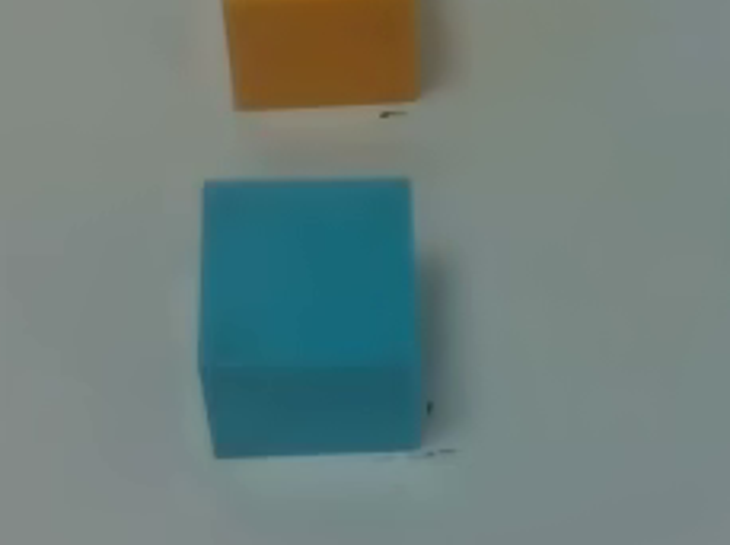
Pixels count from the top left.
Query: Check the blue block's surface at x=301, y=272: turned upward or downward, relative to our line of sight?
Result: up
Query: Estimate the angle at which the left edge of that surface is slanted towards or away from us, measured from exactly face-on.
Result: 3° away
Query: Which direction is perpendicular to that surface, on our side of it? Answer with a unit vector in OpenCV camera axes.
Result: [-0.01, -0.46, -0.89]
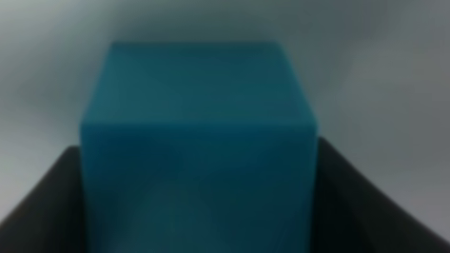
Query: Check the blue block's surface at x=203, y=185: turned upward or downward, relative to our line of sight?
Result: down
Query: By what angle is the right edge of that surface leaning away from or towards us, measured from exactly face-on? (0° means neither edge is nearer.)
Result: 3° away
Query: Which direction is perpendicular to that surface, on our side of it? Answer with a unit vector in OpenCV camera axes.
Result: [0.09, 0.42, -0.90]
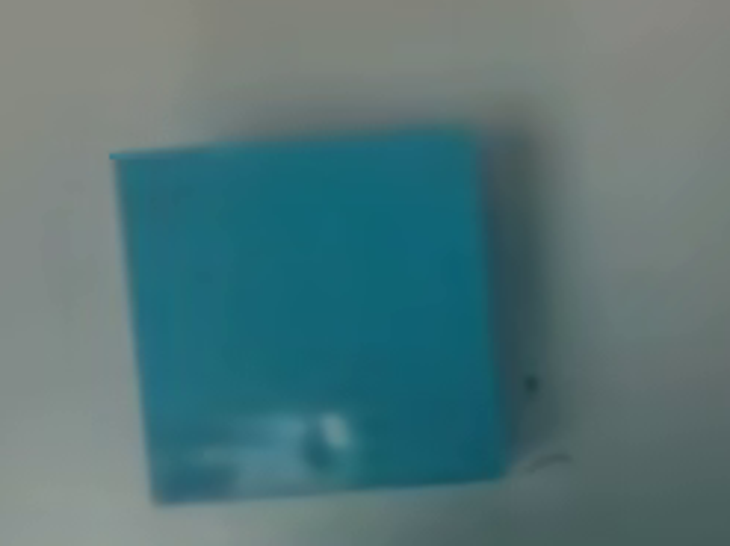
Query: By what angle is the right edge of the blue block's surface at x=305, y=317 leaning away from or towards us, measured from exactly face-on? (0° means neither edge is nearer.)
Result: 6° towards
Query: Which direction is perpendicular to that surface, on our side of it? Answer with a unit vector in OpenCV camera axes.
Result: [-0.07, -0.01, -1.00]
